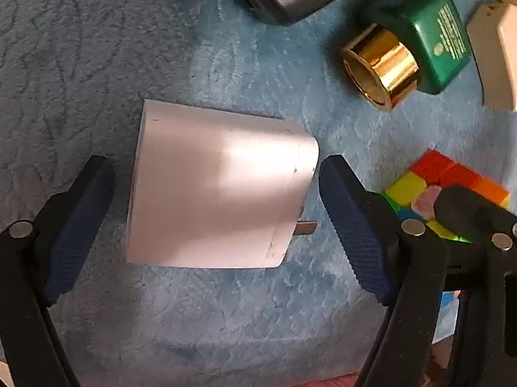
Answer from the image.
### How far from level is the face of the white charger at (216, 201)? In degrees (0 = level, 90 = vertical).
0°

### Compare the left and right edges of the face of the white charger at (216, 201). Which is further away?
Right

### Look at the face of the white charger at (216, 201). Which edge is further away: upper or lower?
Lower

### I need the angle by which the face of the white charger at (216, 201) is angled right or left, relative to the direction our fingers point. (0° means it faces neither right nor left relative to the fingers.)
Right by 10°

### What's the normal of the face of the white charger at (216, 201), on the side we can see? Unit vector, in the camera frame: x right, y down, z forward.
x=0.31, y=0.47, z=-0.82

